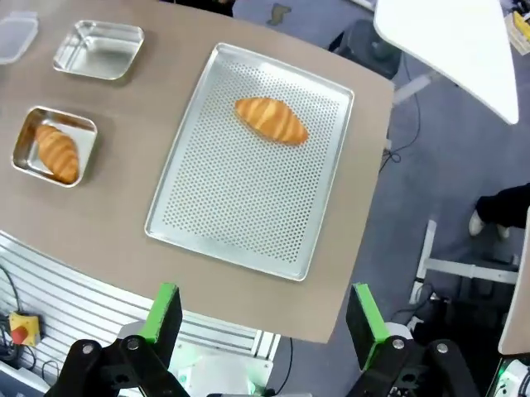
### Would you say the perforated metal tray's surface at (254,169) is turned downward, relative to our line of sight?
No

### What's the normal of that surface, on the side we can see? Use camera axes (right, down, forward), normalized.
x=0.16, y=-0.09, z=-0.98

